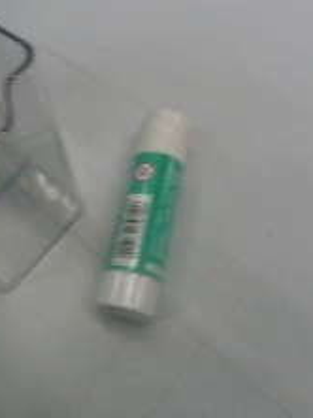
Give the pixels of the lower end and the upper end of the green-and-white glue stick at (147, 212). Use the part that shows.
(123, 316) and (171, 110)
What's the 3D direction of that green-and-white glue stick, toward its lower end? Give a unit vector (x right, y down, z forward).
[-0.20, 0.89, -0.40]
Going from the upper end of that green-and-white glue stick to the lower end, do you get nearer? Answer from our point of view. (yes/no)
Yes
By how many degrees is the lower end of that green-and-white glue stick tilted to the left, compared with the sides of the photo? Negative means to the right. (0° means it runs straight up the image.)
13
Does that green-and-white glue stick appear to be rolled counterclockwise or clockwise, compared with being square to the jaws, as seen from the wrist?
Clockwise
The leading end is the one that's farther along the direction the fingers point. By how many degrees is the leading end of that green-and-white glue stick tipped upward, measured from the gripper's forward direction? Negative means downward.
46
